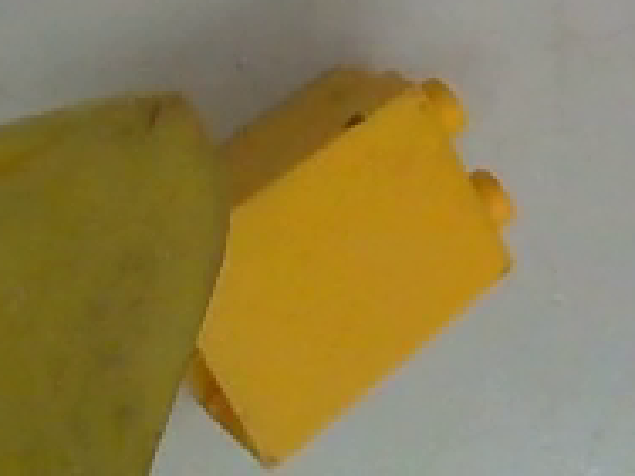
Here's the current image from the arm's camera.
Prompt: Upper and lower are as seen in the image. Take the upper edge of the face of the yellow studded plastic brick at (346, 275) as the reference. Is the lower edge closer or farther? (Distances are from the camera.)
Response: farther

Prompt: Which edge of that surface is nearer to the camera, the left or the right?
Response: left

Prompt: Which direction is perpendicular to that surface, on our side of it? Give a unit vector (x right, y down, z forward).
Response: [0.33, 0.18, -0.93]

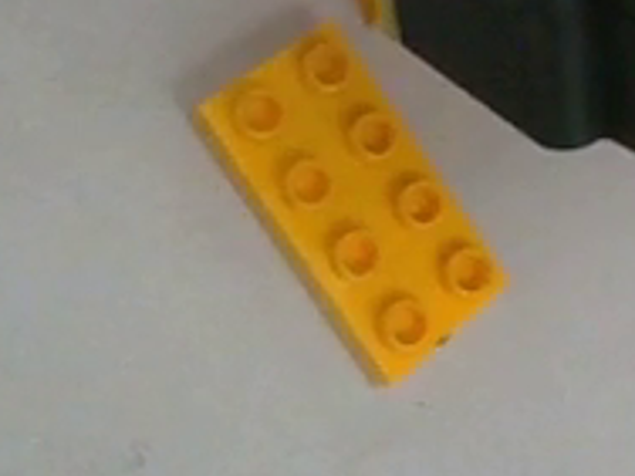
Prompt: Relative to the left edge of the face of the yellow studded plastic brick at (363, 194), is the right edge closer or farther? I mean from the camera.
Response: farther

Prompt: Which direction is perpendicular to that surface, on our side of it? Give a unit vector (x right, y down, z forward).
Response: [0.30, -0.08, -0.95]

